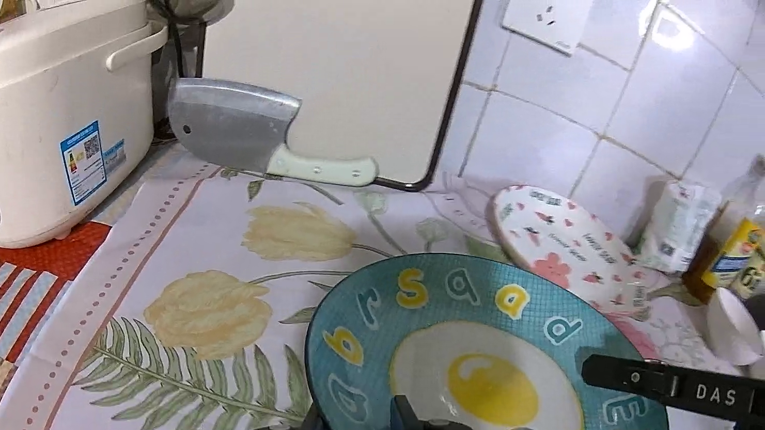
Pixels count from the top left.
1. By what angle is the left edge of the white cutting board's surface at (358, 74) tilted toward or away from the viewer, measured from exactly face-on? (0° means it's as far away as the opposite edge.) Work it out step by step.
Normal (right, down, forward): (-0.10, 0.49, -0.86)
Result: 9 degrees away from the viewer.
